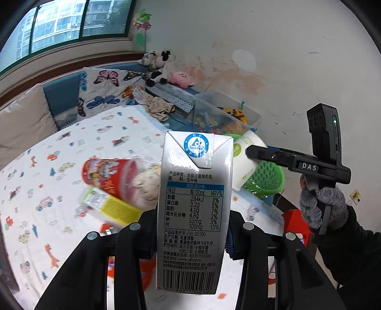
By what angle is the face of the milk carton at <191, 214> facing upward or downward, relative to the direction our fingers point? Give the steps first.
Normal (right, down, forward): (-0.03, -0.21, -0.98)
Fingers: (-0.01, -0.22, 0.98)
Result: Up by 25°
